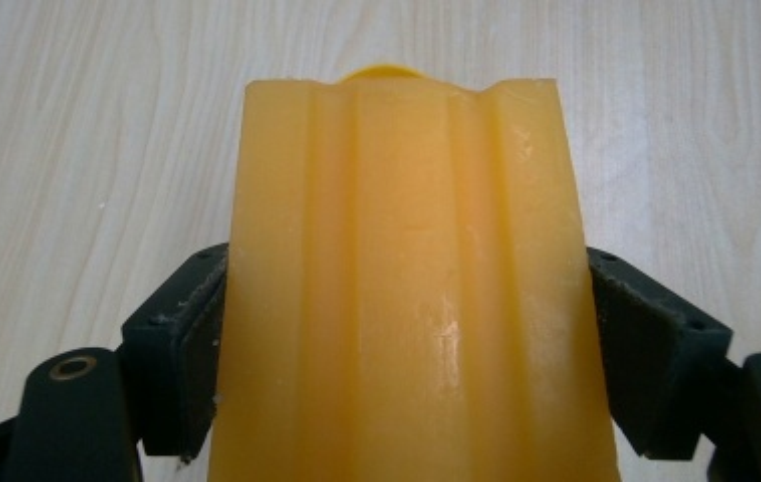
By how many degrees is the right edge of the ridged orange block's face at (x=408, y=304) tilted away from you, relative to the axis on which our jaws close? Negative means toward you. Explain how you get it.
Normal (right, down, forward): [0.02, -0.25, -0.97]
Line between the fingertips: [1.00, 0.00, 0.04]
Result: -1
